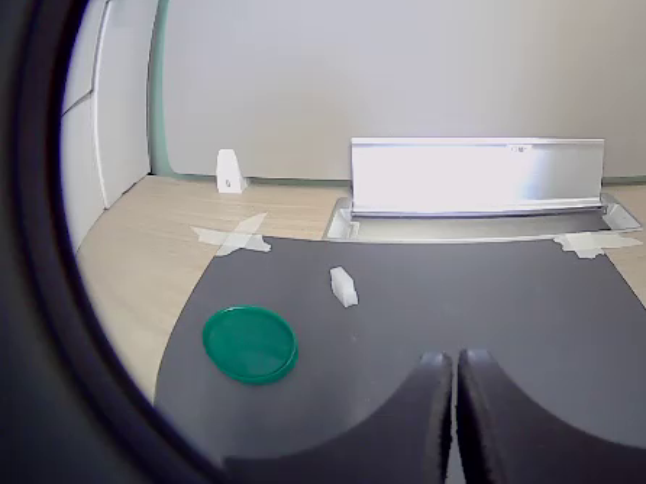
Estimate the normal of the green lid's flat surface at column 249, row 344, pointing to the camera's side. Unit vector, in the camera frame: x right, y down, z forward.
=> x=-0.09, y=-0.86, z=-0.50
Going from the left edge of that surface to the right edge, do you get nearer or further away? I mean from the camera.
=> nearer
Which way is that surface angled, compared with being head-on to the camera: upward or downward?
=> up
